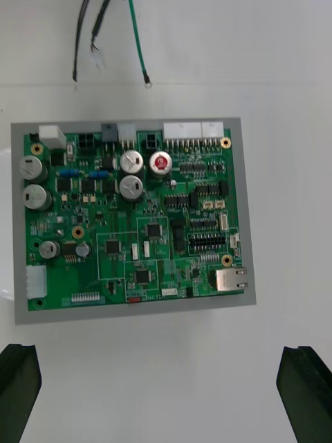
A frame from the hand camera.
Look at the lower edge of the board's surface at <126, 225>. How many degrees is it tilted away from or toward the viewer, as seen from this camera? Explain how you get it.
Normal (right, down, forward): (0.08, -0.04, -1.00)
Result: Toward the viewer by 1 degree.
